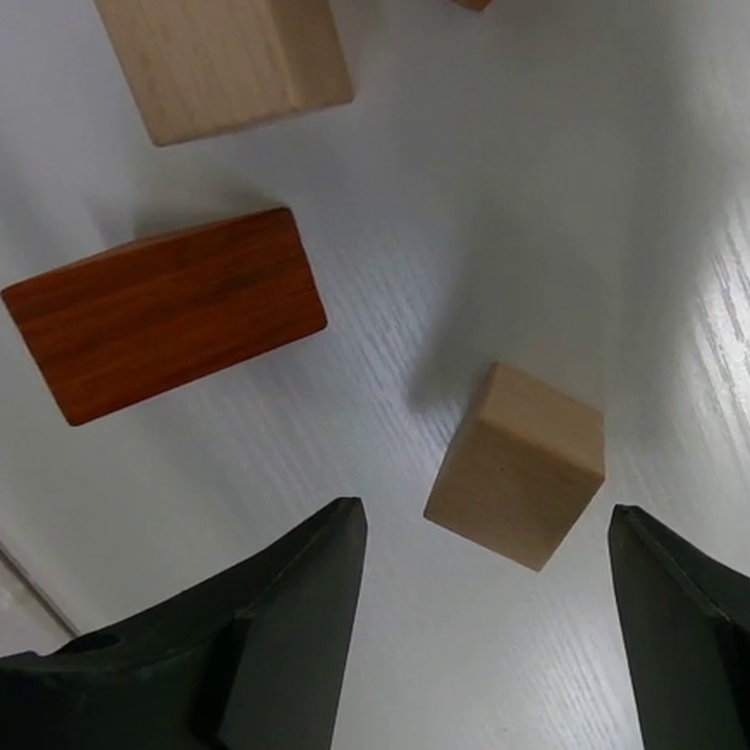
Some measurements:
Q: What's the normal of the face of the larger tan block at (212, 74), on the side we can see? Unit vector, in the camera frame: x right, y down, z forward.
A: x=-0.28, y=0.40, z=-0.87
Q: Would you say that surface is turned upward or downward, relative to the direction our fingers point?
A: upward
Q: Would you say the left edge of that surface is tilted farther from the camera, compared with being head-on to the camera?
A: yes
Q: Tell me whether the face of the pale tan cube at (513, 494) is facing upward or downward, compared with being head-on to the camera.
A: downward
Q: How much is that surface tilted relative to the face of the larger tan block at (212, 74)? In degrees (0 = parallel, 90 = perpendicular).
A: 4 deg
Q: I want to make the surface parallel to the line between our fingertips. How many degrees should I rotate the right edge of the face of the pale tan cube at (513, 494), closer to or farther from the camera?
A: turn it 8 deg farther from the camera
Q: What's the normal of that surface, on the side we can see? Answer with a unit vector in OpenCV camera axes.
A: x=-0.28, y=0.33, z=-0.90
